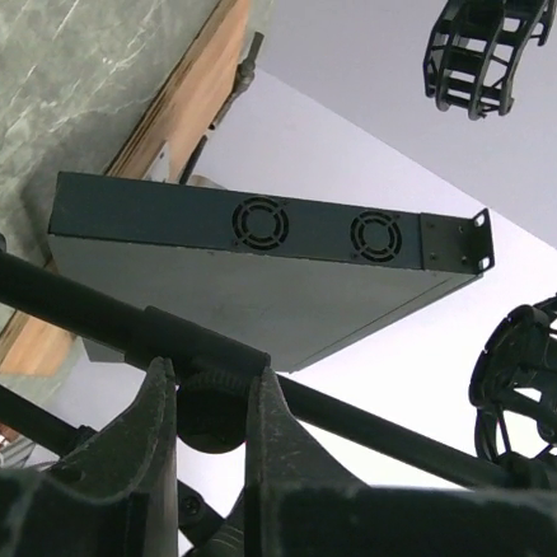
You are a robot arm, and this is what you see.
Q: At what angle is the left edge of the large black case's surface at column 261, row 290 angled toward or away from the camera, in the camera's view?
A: 2 degrees away from the camera
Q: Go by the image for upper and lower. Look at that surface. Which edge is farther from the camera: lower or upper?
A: the lower edge
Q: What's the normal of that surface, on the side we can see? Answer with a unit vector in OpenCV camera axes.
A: x=0.00, y=0.95, z=-0.32
